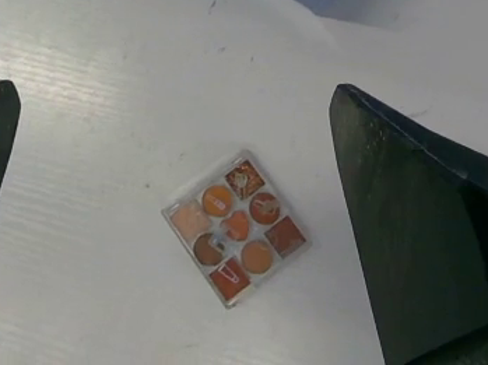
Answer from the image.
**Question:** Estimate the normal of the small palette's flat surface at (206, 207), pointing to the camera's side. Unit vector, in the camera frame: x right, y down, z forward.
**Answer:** x=0.05, y=0.10, z=-0.99

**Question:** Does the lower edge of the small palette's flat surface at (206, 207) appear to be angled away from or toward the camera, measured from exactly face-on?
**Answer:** away from the camera

